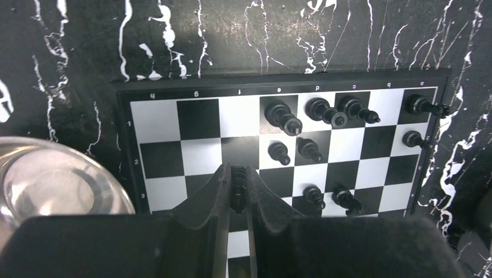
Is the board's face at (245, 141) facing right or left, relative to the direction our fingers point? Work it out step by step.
Normal (right, down, forward): (0.17, 0.35, -0.92)
Fingers: (-0.01, -0.76, 0.65)
Result: Right.
